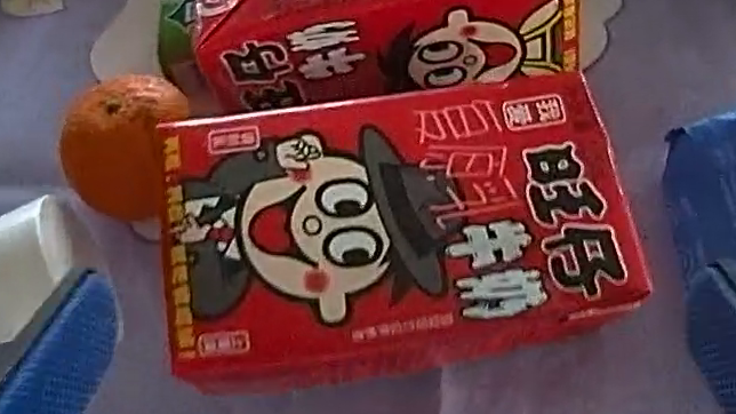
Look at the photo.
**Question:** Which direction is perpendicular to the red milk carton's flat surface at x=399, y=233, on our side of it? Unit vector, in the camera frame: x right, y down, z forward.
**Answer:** (0.01, -0.33, -0.95)

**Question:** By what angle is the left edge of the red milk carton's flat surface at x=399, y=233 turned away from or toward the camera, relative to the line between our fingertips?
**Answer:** Toward by 2°.

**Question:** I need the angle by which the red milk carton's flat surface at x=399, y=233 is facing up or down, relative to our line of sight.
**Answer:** Up by 17°.

